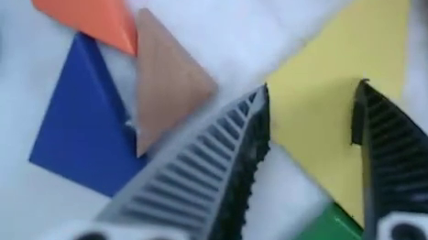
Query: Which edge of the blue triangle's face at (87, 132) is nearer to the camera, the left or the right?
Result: the right edge
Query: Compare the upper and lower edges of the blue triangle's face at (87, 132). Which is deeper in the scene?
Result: the lower edge
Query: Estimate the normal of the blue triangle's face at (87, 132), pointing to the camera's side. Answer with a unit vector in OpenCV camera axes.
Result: [-0.20, 0.36, -0.91]
